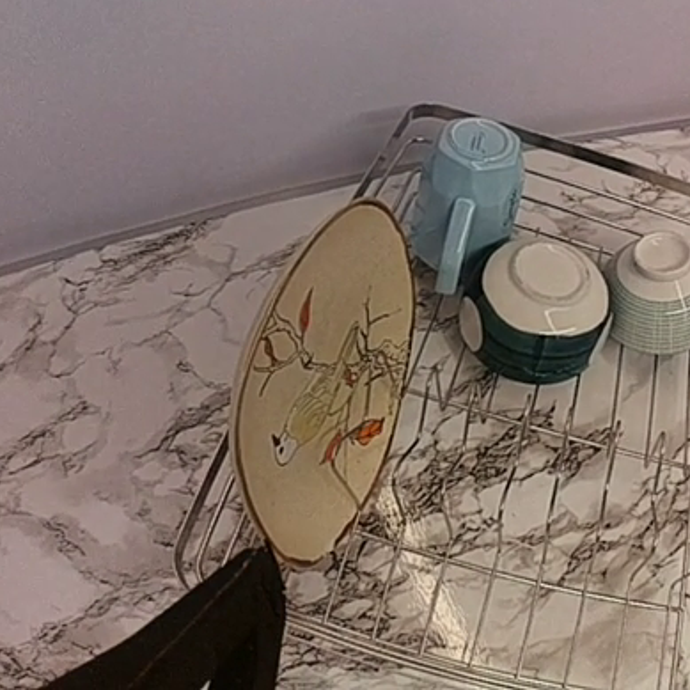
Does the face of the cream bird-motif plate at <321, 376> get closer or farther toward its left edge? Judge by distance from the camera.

closer

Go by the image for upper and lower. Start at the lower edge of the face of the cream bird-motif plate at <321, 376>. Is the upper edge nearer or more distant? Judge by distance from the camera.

nearer

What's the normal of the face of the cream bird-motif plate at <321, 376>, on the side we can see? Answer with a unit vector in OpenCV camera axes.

[0.89, 0.21, -0.41]

